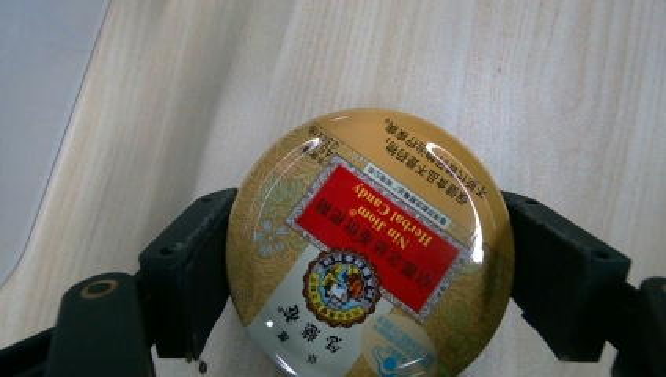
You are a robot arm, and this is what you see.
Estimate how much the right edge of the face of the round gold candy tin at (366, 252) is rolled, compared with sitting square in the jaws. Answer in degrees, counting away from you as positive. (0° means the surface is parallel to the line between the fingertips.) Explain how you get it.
Normal (right, down, forward): x=-0.01, y=-0.12, z=-0.99
Line between the fingertips: x=1.00, y=0.00, z=0.00
Result: -1
